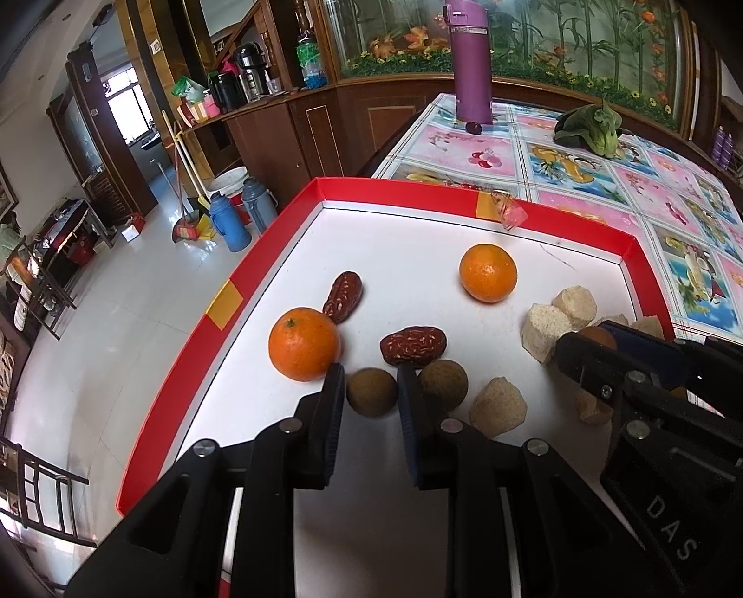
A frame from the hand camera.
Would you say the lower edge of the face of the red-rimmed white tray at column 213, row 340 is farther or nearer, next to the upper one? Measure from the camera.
farther

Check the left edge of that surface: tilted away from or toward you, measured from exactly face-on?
toward me

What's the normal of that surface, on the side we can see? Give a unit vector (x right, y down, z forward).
[0.92, 0.11, -0.37]

